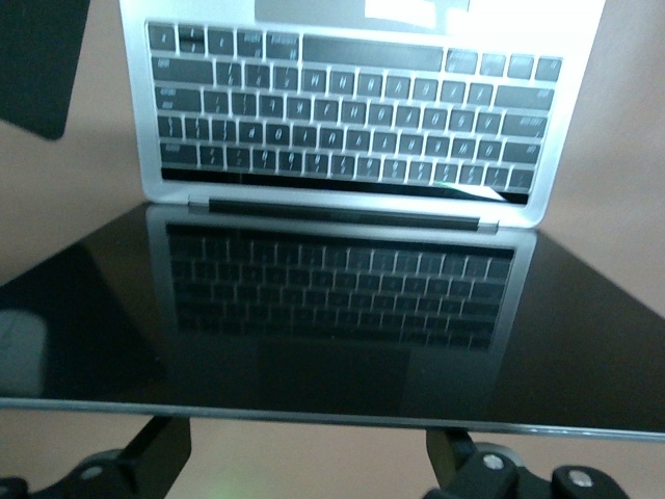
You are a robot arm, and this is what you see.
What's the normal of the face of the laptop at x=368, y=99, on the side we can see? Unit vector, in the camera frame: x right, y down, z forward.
[0.00, 0.39, -0.92]
